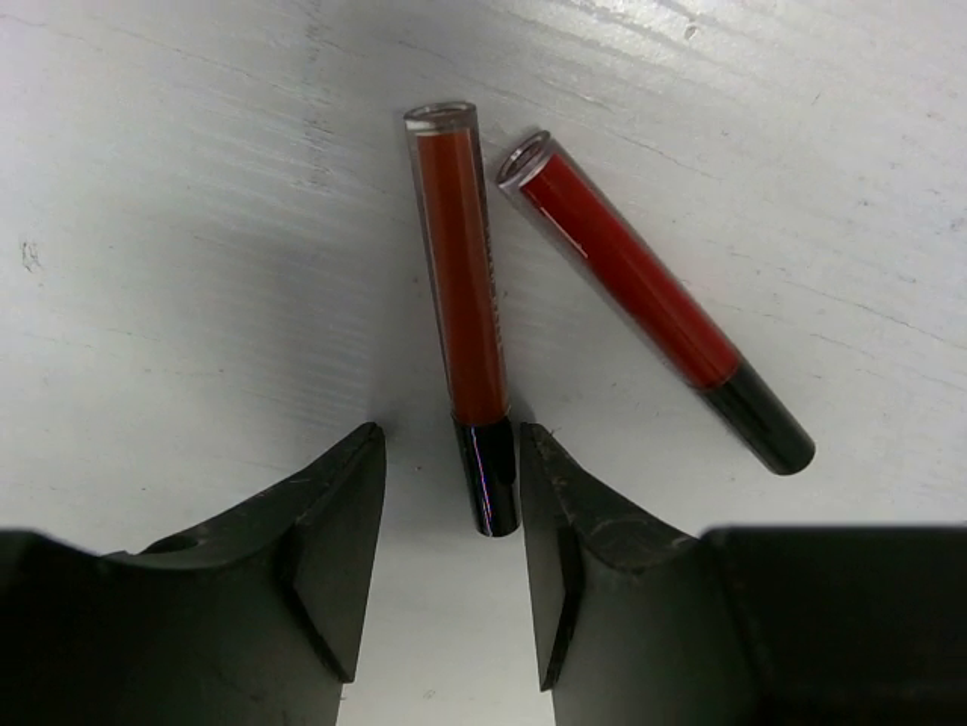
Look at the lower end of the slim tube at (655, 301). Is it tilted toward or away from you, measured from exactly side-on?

away

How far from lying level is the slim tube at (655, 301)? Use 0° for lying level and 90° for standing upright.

3 deg

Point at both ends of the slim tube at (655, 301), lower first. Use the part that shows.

(802, 468) and (518, 146)

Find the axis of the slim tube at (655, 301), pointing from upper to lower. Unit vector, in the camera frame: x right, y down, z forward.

[0.69, 0.62, 0.38]

